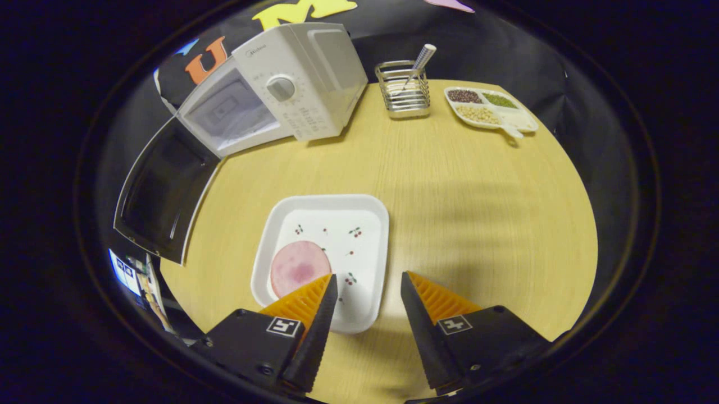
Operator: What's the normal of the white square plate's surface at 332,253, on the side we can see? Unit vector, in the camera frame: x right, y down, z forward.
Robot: [-0.28, -0.47, -0.84]
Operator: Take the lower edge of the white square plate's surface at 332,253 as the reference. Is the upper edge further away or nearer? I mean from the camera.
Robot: Further away.
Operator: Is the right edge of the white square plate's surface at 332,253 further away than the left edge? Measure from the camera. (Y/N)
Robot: N
